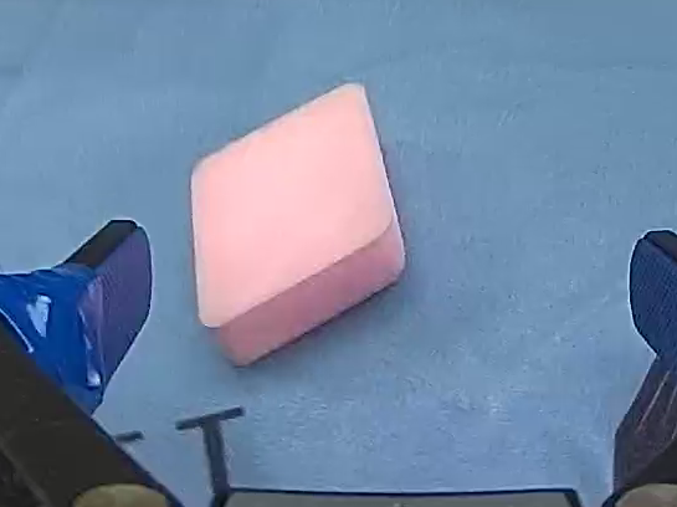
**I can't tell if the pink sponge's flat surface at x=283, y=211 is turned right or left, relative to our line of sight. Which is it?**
Left

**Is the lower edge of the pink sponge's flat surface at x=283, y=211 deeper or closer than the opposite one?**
Closer

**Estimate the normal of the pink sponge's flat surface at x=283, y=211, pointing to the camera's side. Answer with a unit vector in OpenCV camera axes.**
(-0.27, -0.52, -0.81)

